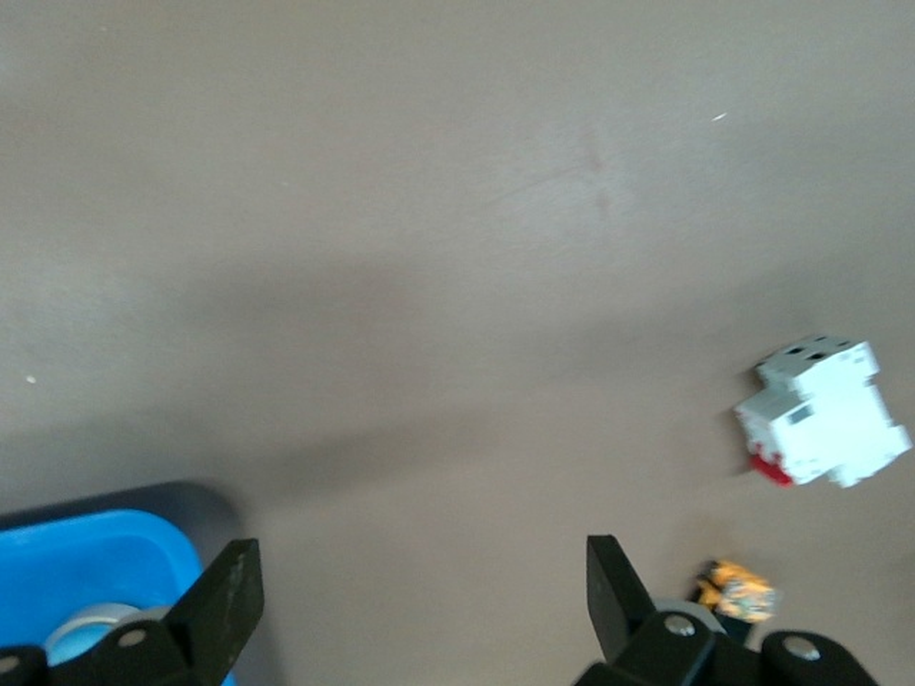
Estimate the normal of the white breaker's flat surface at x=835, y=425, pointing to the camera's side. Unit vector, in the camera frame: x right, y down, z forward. [0.06, 0.16, -0.99]
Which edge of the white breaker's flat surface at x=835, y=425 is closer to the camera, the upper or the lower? upper
